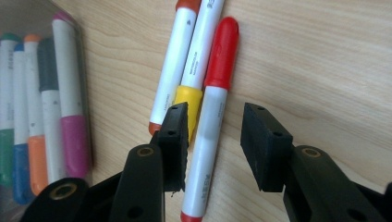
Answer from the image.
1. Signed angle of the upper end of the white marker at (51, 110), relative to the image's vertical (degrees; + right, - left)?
-4
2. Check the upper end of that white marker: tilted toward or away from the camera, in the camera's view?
away from the camera
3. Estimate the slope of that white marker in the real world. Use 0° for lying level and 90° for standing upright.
1°
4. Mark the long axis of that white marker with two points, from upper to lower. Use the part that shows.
(45, 38) and (57, 181)
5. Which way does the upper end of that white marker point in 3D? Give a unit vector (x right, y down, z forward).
(-0.18, -0.97, 0.15)
